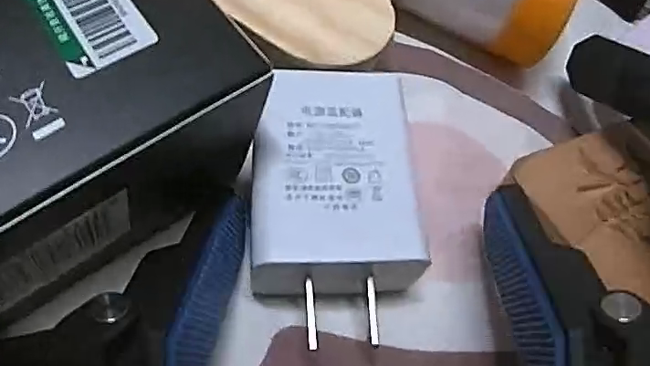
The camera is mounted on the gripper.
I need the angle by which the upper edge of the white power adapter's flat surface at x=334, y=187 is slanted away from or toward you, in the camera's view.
away by 25 degrees
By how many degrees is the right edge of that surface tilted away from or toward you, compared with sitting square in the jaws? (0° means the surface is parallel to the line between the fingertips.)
away by 7 degrees
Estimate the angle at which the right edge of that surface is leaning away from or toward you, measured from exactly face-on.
away by 6 degrees
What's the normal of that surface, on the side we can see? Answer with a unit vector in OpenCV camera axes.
x=0.09, y=-0.43, z=-0.90
